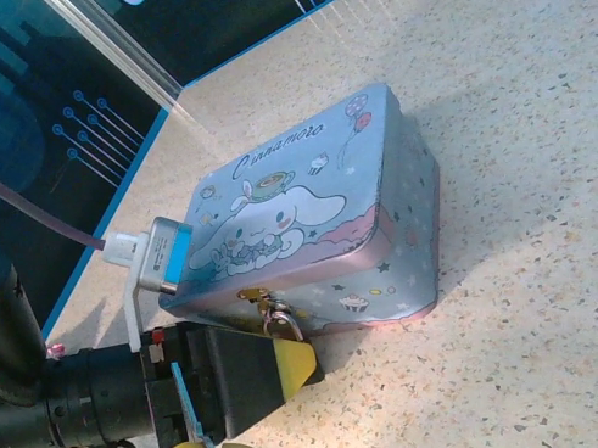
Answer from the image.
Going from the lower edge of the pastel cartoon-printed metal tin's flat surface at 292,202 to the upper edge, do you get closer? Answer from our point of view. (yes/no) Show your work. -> Normal (right, down, forward): (-0.60, -0.56, -0.57)
Result: no
